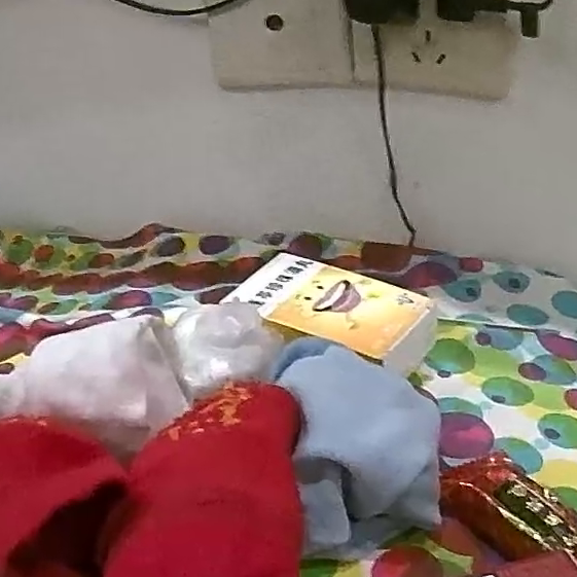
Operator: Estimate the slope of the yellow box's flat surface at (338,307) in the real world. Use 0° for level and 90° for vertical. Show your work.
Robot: Normal (right, down, forward): [-0.11, -0.82, -0.57]
Up: [-0.07, -0.90, -0.43]
Result: 10°
